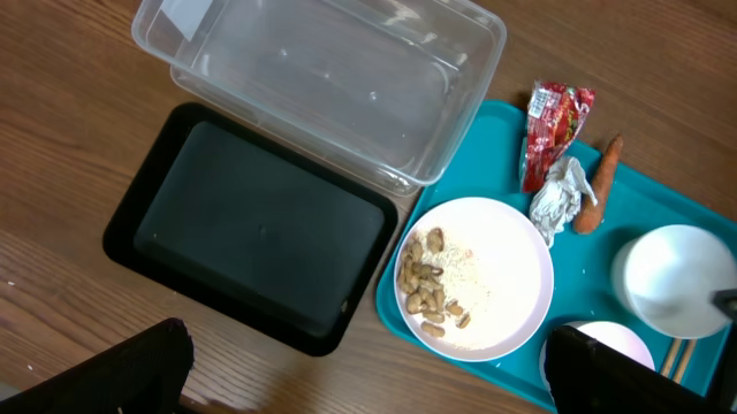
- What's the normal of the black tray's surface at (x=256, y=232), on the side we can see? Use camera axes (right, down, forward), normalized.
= [0.07, -0.06, -1.00]
